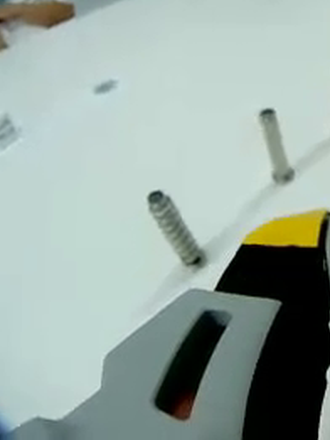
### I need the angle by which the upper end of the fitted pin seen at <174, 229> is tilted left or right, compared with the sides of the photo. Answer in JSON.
{"direction": "left", "degrees": 31}

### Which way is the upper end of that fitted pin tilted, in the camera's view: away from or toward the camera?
Toward.

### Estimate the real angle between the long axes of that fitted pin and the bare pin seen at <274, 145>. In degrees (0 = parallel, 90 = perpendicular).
1 degree.

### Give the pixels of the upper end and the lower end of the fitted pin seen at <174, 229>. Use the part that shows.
<153, 191> and <198, 266>

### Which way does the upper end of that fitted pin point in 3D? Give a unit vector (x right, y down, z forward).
[-0.37, -0.66, -0.65]

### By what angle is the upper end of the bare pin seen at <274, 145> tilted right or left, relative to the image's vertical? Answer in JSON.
{"direction": "left", "degrees": 14}

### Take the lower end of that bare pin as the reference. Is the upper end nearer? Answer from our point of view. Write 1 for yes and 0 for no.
1

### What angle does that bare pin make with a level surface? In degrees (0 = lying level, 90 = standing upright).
90 degrees.

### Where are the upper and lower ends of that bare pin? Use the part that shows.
<265, 108> and <285, 182>

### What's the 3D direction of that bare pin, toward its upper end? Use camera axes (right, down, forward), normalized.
[-0.38, -0.65, -0.66]

